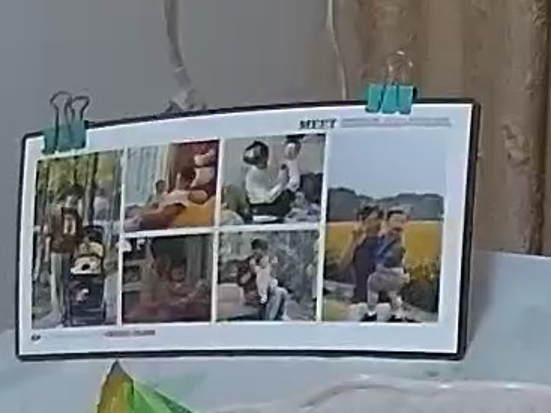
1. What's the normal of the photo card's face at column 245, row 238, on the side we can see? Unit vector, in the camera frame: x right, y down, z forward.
x=-0.35, y=-0.10, z=-0.93
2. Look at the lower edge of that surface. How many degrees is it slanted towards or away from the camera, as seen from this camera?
Towards by 4 deg
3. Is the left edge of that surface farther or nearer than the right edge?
Farther
